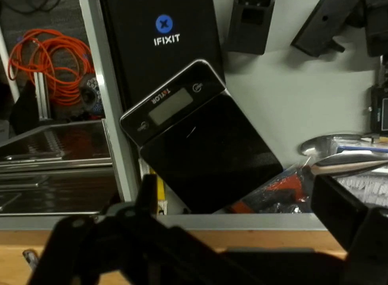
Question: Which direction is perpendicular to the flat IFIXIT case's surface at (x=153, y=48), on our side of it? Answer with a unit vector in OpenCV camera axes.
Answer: [-0.12, 0.28, -0.95]

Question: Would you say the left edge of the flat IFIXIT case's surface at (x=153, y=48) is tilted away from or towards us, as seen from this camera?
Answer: away from us

